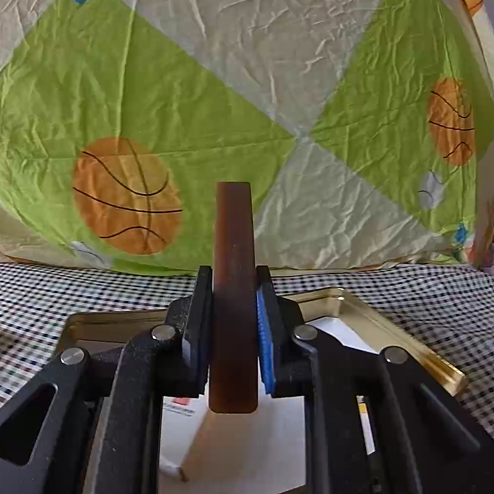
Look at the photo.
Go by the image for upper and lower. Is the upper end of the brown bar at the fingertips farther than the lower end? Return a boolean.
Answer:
True
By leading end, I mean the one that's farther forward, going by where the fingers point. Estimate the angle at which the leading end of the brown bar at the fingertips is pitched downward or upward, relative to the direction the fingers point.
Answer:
Upward by 39 deg.
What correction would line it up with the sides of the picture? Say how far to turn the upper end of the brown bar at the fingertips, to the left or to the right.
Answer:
0 deg.
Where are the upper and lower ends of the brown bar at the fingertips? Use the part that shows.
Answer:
(234, 182) and (233, 413)
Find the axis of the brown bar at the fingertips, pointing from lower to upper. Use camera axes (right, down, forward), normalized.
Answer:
[-0.02, -0.89, 0.45]
